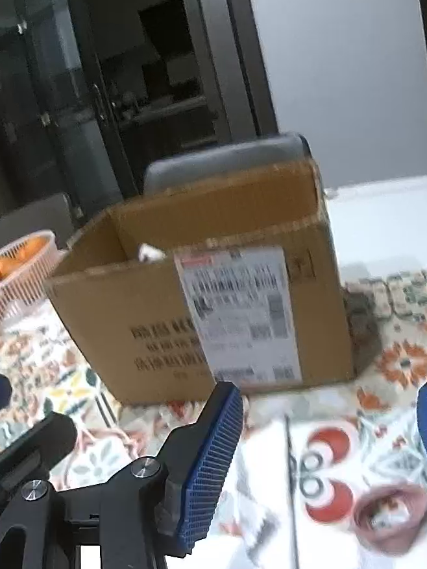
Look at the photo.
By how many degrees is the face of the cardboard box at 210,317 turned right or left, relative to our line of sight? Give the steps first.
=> Normal (right, down, forward): [-0.17, 0.57, -0.80]
Result: Left by 13 degrees.
